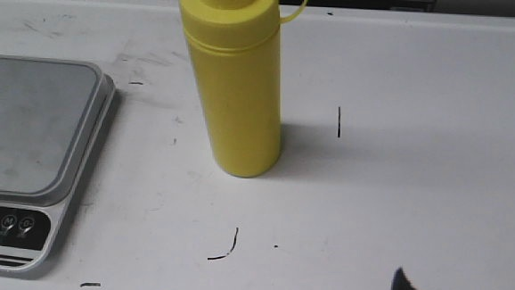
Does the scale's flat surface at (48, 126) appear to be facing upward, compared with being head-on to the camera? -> Yes
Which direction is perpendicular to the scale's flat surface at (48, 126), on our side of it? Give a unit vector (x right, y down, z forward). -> x=-0.02, y=-0.58, z=-0.81
